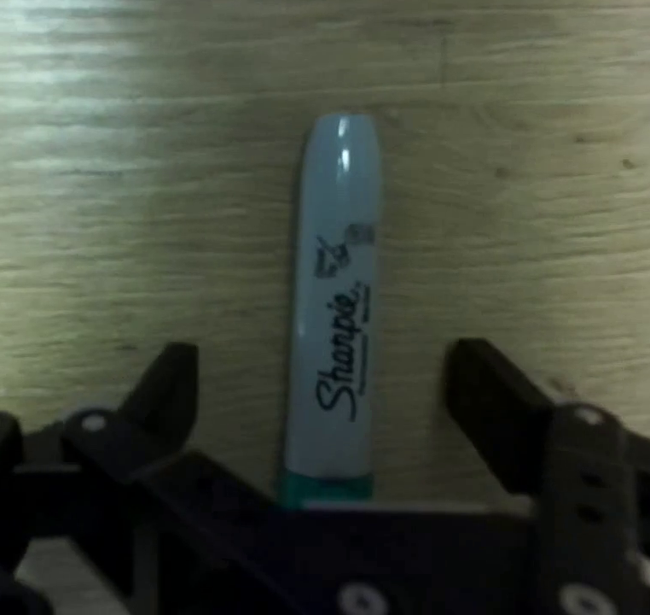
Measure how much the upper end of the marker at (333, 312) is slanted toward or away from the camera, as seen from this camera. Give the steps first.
Ends: upper (336, 113); lower (331, 511)
Axis, lower to upper (right, down, forward): [0.01, -1.00, -0.04]
Result: 3° toward.
